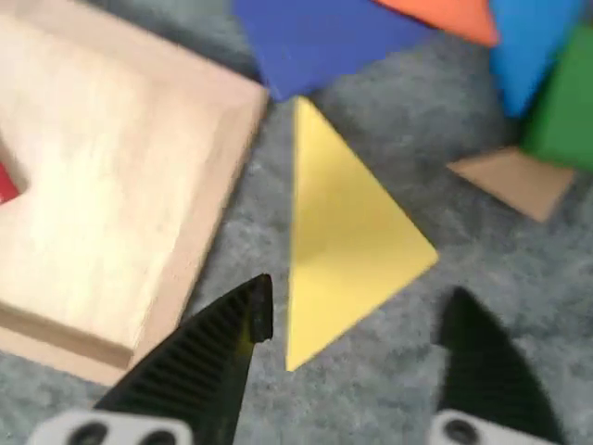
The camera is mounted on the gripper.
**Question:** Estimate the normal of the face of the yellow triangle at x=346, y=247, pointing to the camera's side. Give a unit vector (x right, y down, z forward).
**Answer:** [0.02, 0.32, -0.95]

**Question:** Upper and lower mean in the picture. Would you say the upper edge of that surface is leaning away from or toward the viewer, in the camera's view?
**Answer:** toward

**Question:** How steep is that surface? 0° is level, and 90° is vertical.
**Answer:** 2°

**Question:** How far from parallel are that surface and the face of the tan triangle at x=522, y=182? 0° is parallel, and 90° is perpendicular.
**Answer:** 2°

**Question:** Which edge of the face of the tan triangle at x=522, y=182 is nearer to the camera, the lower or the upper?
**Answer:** upper

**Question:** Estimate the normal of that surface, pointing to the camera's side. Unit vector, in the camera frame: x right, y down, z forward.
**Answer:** [-0.02, 0.33, -0.95]

